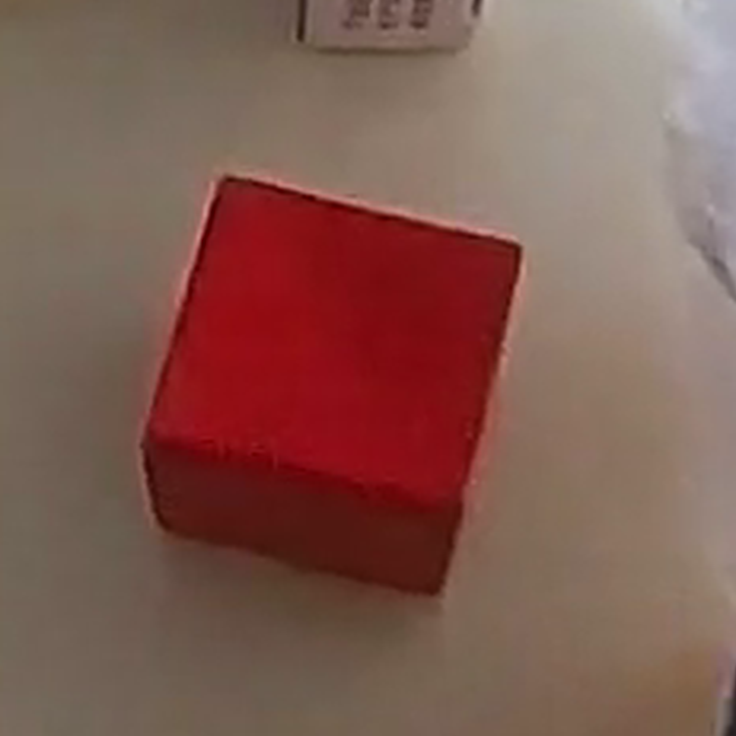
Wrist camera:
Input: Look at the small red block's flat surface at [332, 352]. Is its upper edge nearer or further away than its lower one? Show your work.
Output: Normal (right, down, forward): [0.05, -0.35, -0.94]
Result: further away
